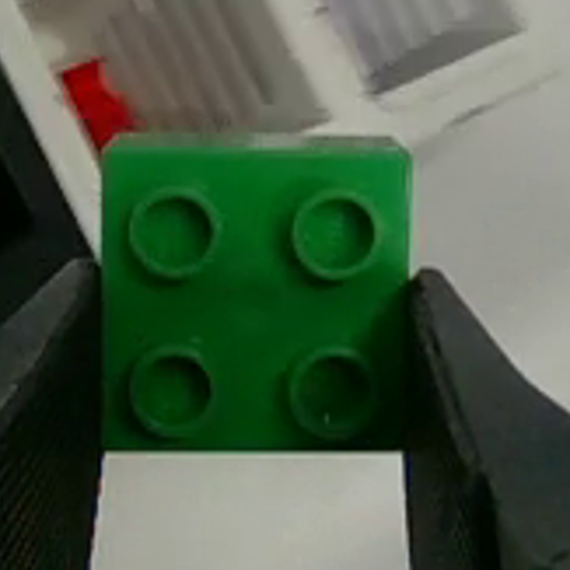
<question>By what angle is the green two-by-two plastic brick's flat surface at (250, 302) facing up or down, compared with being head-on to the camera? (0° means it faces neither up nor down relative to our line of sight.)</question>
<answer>down by 4°</answer>
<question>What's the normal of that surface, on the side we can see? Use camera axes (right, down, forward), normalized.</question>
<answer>[0.01, 0.06, -1.00]</answer>
